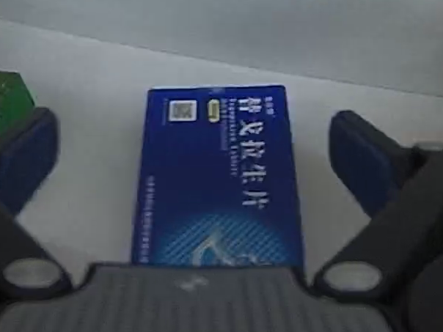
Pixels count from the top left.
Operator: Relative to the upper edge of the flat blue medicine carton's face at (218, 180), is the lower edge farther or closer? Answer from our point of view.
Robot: Closer
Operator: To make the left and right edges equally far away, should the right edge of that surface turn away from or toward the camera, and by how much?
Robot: Turn it 1° away from the camera
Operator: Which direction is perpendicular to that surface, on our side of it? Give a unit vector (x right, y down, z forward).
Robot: (-0.02, -0.54, -0.84)
